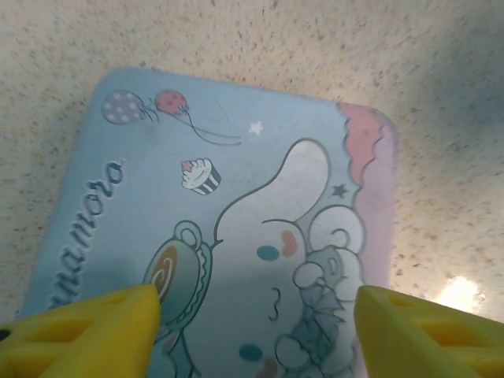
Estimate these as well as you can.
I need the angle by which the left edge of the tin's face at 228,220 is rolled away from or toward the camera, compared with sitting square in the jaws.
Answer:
3° toward the camera.
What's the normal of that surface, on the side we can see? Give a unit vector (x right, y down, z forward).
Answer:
[0.03, -0.23, -0.97]
